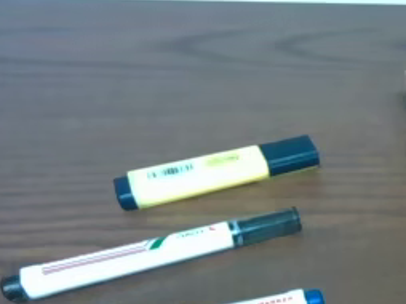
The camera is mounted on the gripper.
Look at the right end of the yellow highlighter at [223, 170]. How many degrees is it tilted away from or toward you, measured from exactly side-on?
away by 4 degrees
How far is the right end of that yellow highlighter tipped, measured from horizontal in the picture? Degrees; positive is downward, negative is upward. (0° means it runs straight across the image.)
-13
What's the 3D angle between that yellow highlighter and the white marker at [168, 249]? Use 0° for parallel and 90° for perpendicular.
2 degrees
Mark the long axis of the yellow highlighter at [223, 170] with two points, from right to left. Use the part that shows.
[317, 148] and [116, 195]
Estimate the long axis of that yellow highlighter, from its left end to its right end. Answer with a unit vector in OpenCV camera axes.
x=0.96, y=-0.27, z=0.04
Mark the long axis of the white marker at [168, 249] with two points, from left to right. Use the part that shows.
[2, 290] and [298, 218]
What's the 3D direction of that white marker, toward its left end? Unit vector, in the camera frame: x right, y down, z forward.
x=-0.97, y=0.23, z=-0.02
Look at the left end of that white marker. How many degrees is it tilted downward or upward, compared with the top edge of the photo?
down by 14 degrees
